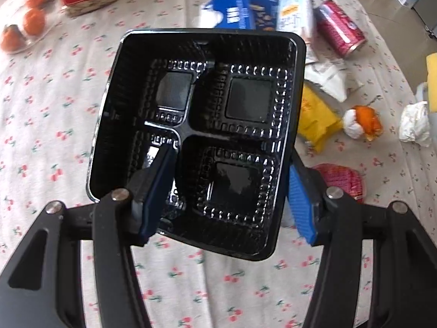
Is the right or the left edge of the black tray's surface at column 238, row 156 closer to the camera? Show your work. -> Normal (right, down, forward): x=-0.28, y=-0.03, z=-0.96
Result: Right.
